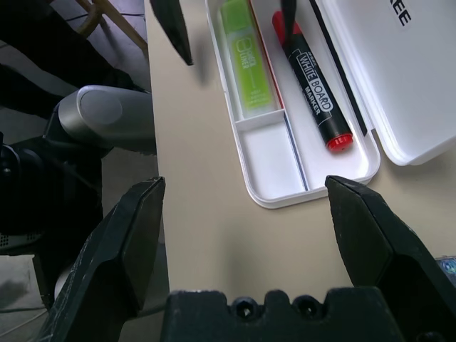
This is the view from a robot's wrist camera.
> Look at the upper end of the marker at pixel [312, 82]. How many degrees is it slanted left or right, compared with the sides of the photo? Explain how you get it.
Ends: upper [278, 10]; lower [343, 150]
Result: Left by 25 degrees.
